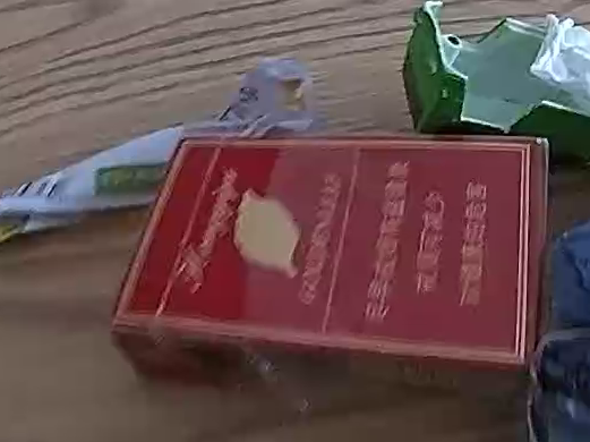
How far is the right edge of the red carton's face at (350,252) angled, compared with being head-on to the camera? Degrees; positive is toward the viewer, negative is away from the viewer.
7
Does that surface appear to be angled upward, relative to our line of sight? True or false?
true
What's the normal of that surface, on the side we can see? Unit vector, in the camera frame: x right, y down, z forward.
(-0.16, -0.59, -0.79)
